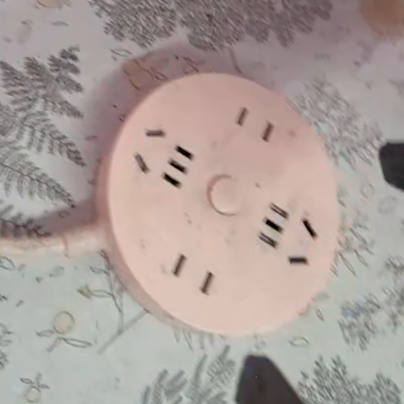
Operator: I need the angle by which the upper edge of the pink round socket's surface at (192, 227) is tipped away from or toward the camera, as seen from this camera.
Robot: 5° away from the camera
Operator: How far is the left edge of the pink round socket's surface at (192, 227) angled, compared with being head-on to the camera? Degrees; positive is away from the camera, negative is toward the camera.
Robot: -17
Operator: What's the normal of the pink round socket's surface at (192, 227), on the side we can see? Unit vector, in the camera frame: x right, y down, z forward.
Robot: [0.30, -0.12, -0.95]
